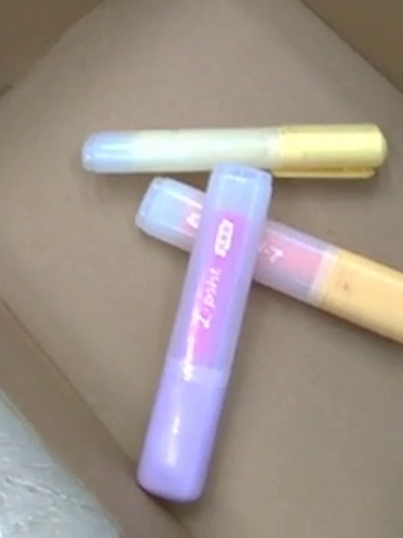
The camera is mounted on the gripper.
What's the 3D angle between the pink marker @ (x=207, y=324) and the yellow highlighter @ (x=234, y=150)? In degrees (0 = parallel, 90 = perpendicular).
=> 78 degrees
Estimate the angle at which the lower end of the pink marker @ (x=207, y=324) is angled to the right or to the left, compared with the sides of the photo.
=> Left by 13 degrees
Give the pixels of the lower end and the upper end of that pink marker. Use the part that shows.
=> (x=166, y=498) and (x=245, y=166)
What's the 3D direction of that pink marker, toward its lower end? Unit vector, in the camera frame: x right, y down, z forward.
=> [-0.23, 0.97, -0.03]
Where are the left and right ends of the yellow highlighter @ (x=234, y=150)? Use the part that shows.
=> (x=82, y=149) and (x=385, y=152)
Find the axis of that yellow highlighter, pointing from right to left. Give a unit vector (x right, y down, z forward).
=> [-0.99, -0.02, 0.12]
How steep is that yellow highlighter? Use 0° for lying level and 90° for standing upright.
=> 2 degrees
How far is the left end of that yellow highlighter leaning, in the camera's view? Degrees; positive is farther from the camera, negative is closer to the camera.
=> 5
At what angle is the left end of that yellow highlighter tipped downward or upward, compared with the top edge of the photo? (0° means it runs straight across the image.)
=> 0 degrees
